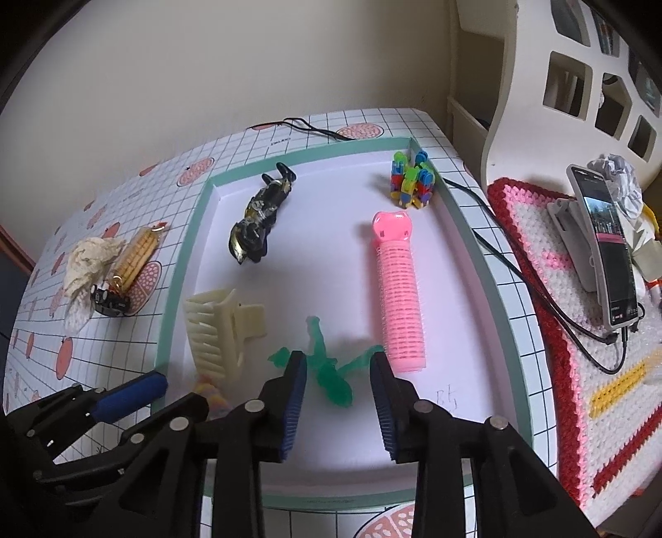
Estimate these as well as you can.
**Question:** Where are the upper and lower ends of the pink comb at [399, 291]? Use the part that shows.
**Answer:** [388, 210] and [405, 372]

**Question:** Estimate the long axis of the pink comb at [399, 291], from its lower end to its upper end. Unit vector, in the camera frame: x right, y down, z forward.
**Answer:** [0.01, -0.87, 0.50]

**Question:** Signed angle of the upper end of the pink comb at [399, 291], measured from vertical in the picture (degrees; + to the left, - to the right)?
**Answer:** 6

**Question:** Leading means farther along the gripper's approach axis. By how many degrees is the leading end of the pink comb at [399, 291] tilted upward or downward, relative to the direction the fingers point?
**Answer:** 50° up

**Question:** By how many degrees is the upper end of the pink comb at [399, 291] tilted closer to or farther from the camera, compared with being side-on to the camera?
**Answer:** 27° farther

